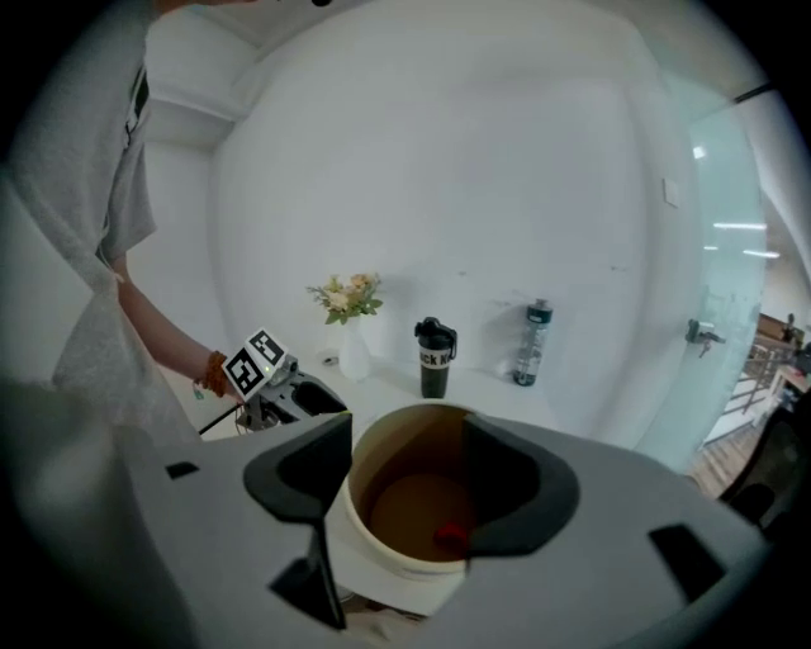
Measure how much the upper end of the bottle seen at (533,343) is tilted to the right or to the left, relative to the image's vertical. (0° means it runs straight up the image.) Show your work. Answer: Ends: upper (542,300); lower (522,385)
Result: 13° right
